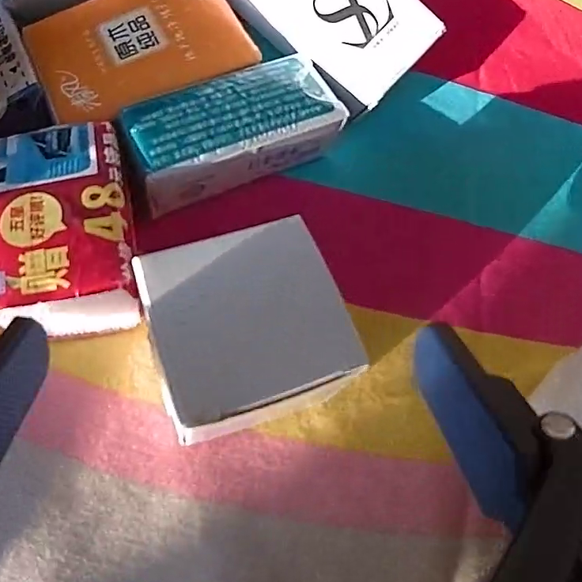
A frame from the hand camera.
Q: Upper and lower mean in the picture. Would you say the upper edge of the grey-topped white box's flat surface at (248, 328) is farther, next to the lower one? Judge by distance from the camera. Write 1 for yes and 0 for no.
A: 1
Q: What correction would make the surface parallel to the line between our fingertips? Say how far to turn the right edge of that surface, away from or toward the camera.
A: turn it 3 degrees toward the camera
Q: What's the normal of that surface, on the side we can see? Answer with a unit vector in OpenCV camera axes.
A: [0.17, -0.34, -0.92]
